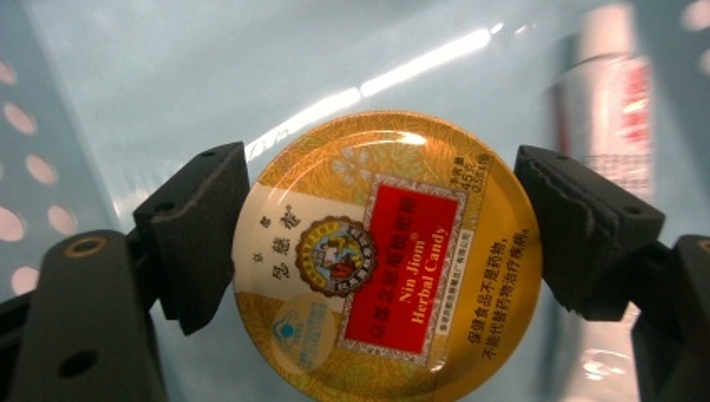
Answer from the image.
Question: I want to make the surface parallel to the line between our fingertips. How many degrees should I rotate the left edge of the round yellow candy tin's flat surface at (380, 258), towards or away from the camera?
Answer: Turn it 1° towards the camera.

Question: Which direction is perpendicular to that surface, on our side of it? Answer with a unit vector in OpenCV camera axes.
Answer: x=-0.01, y=0.07, z=-1.00

